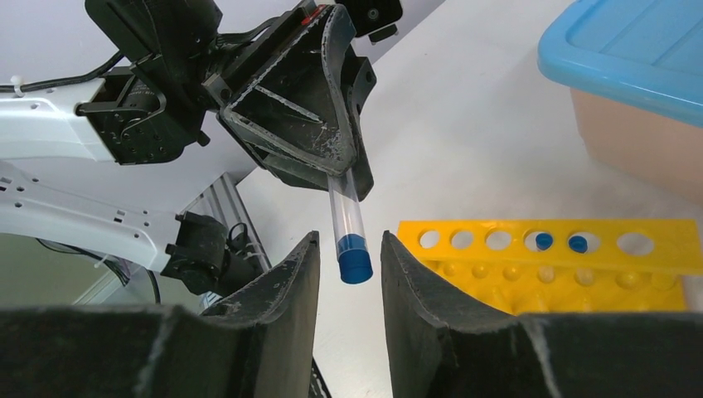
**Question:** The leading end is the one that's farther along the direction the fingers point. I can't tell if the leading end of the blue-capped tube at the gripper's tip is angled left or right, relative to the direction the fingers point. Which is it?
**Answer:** left

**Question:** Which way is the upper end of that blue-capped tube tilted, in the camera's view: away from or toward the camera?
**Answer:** away

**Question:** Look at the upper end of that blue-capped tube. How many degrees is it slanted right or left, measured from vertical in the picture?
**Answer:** 10 degrees left

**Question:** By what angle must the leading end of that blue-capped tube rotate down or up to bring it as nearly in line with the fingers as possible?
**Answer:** turn it 7 degrees up

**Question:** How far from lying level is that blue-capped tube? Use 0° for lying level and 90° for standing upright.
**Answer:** 4 degrees

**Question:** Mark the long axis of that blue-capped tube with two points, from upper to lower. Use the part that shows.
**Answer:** [338, 171] and [358, 283]

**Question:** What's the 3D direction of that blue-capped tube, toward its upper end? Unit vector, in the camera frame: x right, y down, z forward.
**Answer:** (-0.14, -0.69, 0.72)

